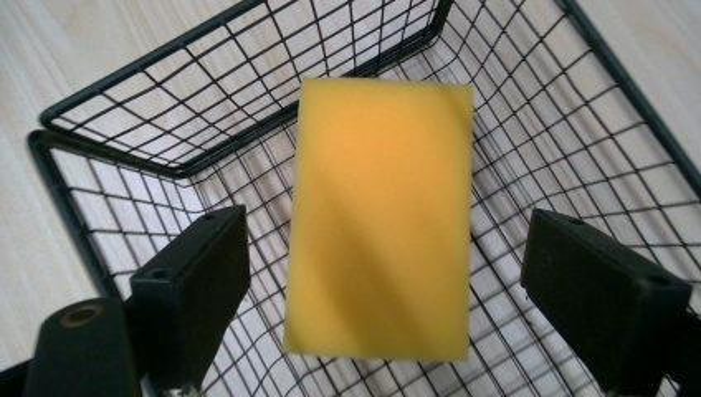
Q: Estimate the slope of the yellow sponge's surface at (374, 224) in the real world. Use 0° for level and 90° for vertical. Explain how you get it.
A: Normal (right, down, forward): x=0.01, y=-0.10, z=-1.00
Up: x=-0.02, y=-0.12, z=-0.99
Result: 2 degrees.
